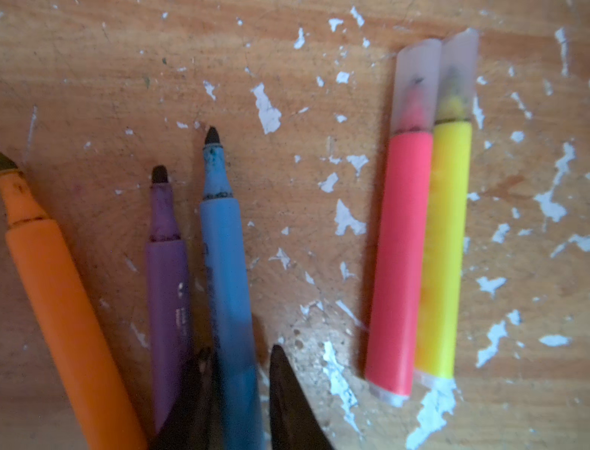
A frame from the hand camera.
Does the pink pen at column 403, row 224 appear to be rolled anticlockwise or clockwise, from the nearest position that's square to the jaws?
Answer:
clockwise
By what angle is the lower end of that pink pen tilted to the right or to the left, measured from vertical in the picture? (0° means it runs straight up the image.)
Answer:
left by 5 deg
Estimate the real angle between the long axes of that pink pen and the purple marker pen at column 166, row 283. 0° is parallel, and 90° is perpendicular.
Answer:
13 deg
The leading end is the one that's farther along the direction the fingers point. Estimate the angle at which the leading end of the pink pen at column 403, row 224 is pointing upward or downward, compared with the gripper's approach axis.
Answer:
up by 60 deg
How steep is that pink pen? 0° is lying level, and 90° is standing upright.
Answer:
0 deg
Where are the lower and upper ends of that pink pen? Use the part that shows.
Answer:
column 385, row 402 and column 420, row 41
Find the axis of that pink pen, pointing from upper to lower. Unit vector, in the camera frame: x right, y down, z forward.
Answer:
x=-0.13, y=0.99, z=-0.06
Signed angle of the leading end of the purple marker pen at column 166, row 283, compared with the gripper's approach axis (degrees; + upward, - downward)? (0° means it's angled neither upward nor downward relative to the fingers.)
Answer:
56
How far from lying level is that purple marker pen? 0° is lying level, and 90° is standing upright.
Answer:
5 deg
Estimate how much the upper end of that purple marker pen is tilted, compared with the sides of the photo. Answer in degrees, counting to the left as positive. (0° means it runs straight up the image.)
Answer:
2
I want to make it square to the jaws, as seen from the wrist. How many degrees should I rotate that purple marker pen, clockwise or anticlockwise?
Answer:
turn it clockwise by 4 deg
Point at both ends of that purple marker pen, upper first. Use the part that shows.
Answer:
column 162, row 165 and column 171, row 427
